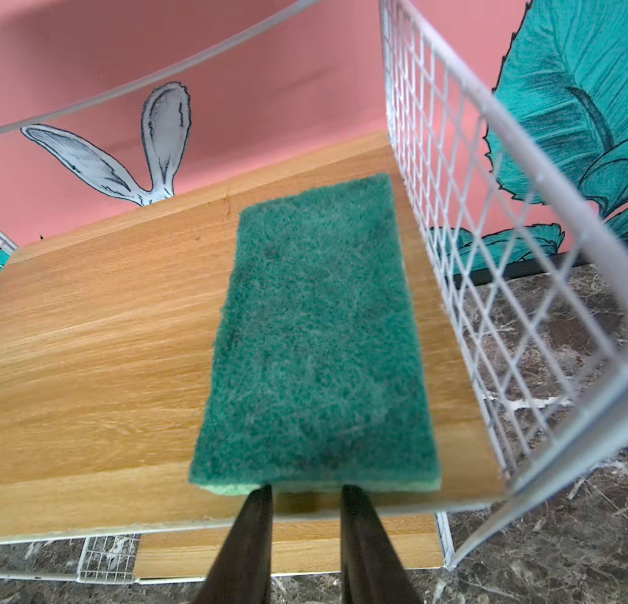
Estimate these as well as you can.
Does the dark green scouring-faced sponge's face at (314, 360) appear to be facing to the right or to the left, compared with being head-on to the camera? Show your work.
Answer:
Normal (right, down, forward): (-0.25, -0.60, -0.76)
Result: left
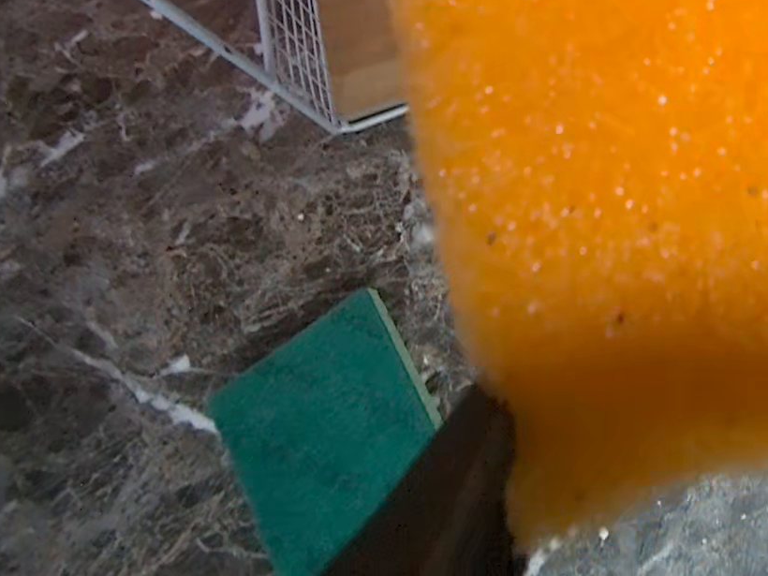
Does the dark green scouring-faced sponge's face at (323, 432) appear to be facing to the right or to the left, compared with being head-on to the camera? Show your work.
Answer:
Normal (right, down, forward): (-0.29, -0.06, -0.96)
Result: left
